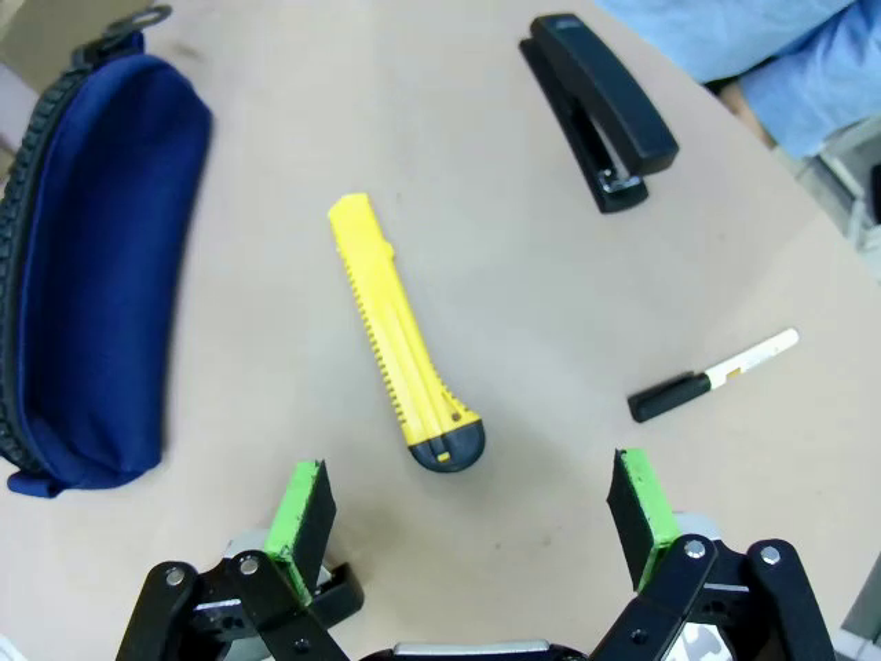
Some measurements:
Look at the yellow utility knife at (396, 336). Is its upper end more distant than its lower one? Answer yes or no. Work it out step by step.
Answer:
Ends: upper (343, 197); lower (452, 474)
Axis, lower to upper (right, down, forward): x=-0.37, y=-0.92, z=0.14
Result: Yes.
